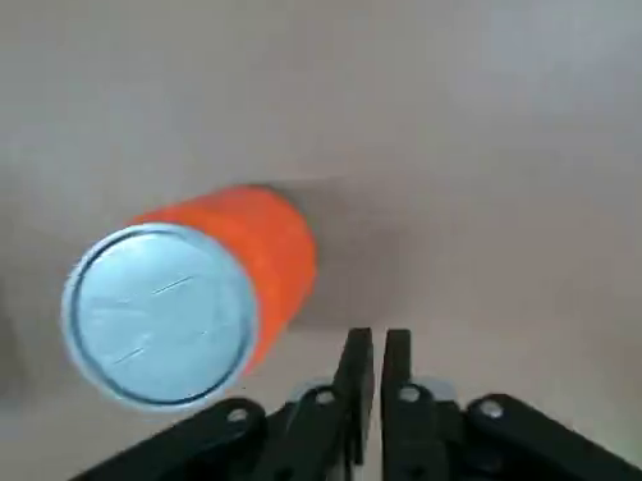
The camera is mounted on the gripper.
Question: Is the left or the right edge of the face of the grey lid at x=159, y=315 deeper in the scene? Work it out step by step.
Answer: Normal (right, down, forward): (-0.18, 0.22, -0.96)
Result: Left

